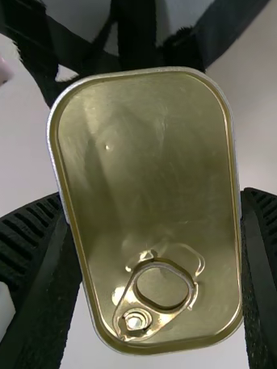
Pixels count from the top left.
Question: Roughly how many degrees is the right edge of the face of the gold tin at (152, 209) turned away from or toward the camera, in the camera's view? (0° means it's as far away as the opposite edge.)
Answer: 1 degree toward

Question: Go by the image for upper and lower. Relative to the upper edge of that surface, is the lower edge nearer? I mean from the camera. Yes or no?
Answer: no

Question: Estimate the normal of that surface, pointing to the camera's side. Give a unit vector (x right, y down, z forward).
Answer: x=-0.06, y=0.17, z=-0.98

